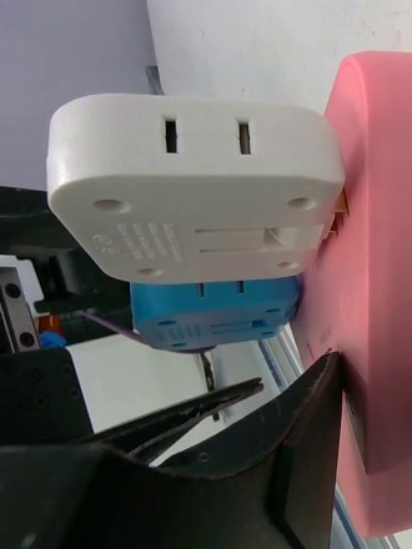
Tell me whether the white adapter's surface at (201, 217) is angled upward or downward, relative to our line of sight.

downward

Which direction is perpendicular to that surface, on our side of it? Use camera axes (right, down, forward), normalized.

[0.09, 0.93, -0.35]

